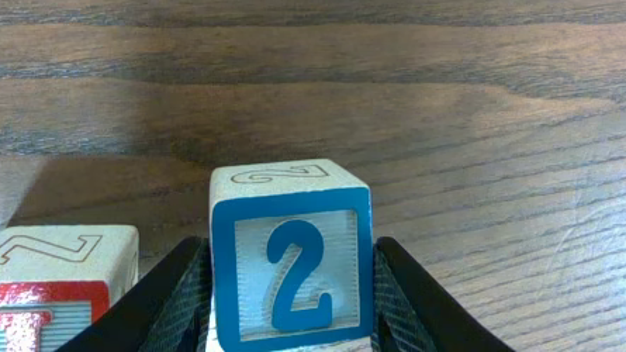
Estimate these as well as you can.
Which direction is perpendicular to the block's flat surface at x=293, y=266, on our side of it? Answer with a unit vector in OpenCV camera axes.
x=0.22, y=0.15, z=-0.96
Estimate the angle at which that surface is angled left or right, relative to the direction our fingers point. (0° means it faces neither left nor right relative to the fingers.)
right by 11 degrees
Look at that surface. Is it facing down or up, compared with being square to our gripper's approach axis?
up
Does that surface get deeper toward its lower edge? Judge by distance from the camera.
yes
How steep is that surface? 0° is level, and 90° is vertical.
3 degrees
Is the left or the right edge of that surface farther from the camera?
right
